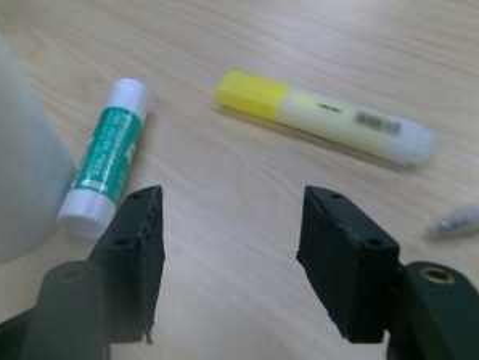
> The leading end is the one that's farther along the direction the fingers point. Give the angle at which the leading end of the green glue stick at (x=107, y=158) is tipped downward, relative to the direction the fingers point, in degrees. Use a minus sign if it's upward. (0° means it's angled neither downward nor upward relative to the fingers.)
-38
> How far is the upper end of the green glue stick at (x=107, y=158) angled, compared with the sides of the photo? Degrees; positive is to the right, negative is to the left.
20
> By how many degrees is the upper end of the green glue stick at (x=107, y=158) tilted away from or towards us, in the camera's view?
Away from us by 37 degrees
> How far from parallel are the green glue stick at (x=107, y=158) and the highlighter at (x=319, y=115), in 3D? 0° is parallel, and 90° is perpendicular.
65 degrees
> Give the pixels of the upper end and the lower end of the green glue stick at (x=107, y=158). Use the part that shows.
(x=135, y=80) and (x=79, y=236)
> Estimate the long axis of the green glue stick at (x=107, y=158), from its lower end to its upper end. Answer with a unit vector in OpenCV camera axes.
[0.07, -0.81, 0.59]
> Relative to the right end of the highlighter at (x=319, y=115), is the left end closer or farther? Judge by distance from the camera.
Farther
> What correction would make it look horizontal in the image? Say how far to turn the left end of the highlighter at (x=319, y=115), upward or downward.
Turn it downward by 18 degrees
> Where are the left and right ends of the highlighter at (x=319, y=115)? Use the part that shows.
(x=219, y=82) and (x=432, y=152)
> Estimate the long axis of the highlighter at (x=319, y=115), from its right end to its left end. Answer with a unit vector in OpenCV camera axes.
[-0.88, -0.39, 0.29]
